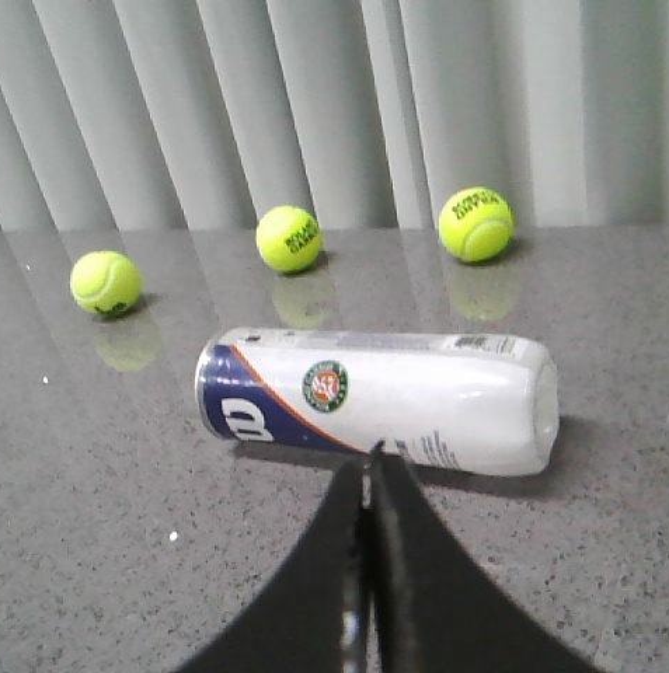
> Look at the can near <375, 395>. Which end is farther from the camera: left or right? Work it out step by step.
Ends: right <559, 415>; left <195, 376>
Axis, left to right (right, down, forward): (0.88, 0.06, -0.47)
Result: The left end
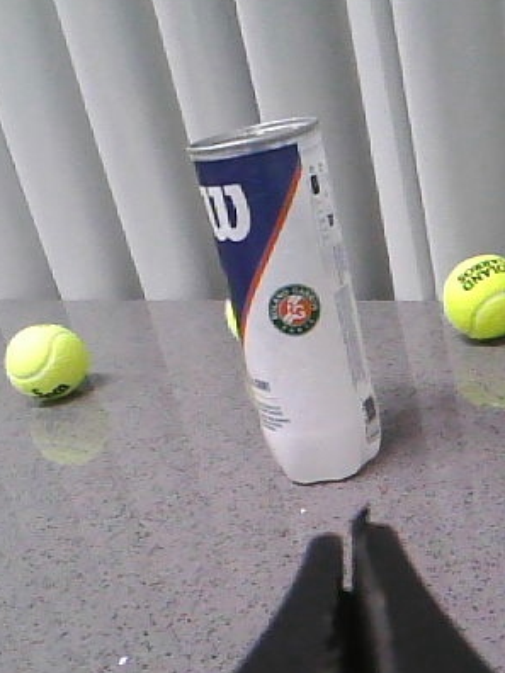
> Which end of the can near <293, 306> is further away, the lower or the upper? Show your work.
Ends: upper <259, 124>; lower <326, 482>
Axis, lower to upper (right, down, forward): (-0.19, -0.90, -0.39)
Result: The lower end
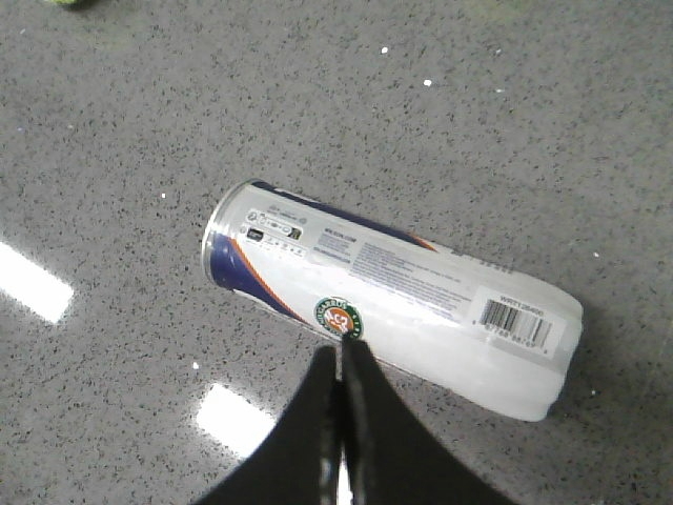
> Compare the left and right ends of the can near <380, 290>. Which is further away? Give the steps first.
Ends: left <211, 214>; right <567, 373>
Axis, right to left (right, down, forward): (-0.86, -0.37, 0.34)
Result: The left end
